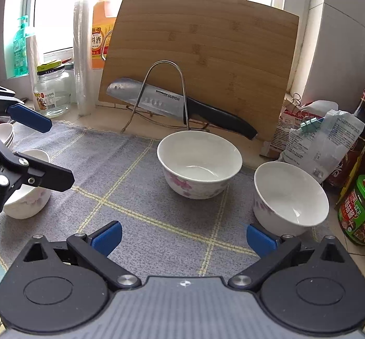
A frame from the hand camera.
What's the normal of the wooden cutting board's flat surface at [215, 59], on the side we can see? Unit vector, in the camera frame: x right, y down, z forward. [-0.27, 0.30, -0.92]
